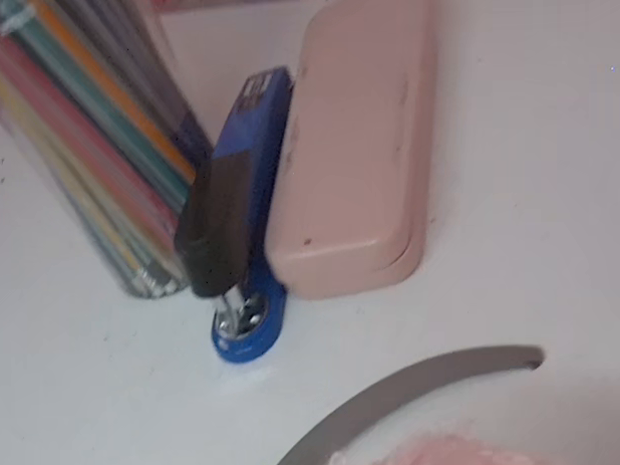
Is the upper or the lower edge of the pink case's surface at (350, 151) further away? upper
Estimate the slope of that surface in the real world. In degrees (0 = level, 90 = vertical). 2 degrees
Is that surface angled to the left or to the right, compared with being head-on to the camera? left
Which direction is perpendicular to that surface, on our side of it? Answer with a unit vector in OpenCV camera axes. [-0.31, -0.70, -0.64]
